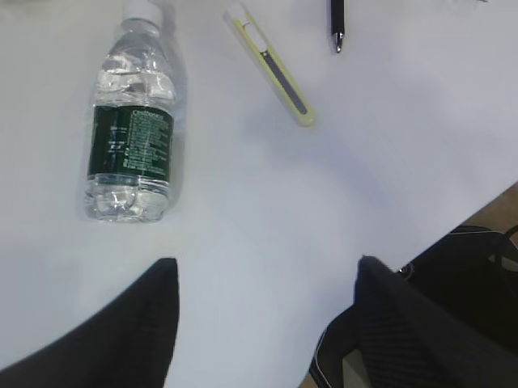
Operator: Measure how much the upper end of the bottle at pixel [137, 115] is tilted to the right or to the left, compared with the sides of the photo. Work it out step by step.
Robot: Ends: upper [151, 1]; lower [122, 221]
Result: Right by 7 degrees
